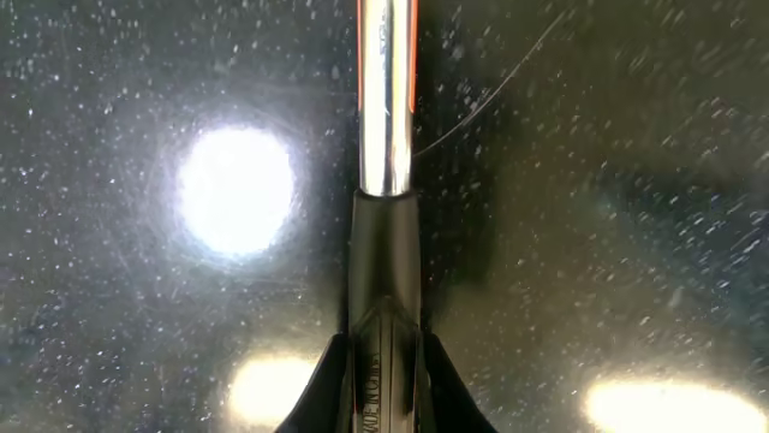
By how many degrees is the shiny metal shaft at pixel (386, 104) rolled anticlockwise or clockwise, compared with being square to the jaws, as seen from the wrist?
Anticlockwise by 1°
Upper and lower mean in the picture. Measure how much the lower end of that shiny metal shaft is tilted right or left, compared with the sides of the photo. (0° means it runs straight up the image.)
0°
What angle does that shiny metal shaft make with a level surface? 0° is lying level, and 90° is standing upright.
2°
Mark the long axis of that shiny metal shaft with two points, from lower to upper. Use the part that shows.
(385, 195) and (386, 0)
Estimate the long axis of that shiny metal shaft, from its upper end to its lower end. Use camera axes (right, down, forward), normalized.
x=0.00, y=0.96, z=0.27
